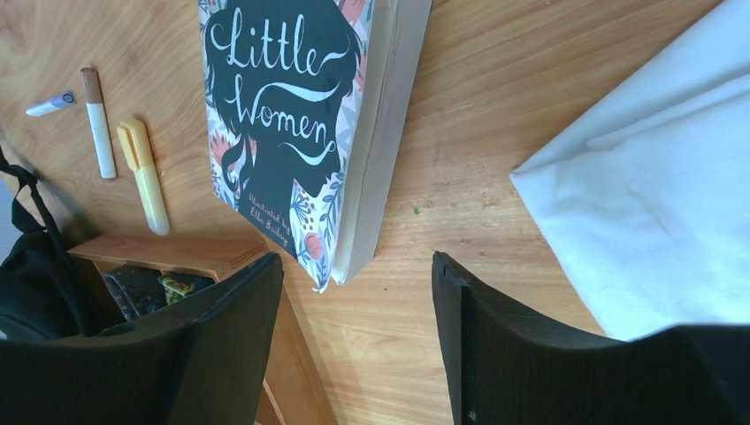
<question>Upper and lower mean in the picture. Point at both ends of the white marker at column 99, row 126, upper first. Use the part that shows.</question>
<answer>column 88, row 68 and column 109, row 179</answer>
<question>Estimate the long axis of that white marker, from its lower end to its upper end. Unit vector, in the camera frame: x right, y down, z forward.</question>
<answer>(0.27, -0.75, -0.60)</answer>
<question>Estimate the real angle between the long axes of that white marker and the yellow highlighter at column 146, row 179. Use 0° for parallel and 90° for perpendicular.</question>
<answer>12 degrees.</answer>
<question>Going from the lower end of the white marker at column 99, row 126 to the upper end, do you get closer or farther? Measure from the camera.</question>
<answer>Closer.</answer>
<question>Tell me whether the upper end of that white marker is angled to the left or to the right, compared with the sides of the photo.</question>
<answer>To the left.</answer>
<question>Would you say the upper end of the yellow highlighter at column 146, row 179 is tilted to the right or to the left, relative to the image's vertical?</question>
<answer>To the left.</answer>
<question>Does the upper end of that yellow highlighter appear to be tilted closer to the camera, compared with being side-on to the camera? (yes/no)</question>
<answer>Yes.</answer>
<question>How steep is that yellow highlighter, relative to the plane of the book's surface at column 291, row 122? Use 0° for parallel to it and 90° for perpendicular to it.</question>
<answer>3 degrees.</answer>
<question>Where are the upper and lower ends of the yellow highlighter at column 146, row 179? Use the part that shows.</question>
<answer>column 129, row 119 and column 163, row 235</answer>
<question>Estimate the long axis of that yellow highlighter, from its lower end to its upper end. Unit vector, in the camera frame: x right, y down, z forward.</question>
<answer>(0.08, -0.82, -0.56)</answer>
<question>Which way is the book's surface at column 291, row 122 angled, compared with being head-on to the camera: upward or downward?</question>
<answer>Downward.</answer>
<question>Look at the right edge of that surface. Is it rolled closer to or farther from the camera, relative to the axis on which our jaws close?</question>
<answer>Closer to the camera.</answer>
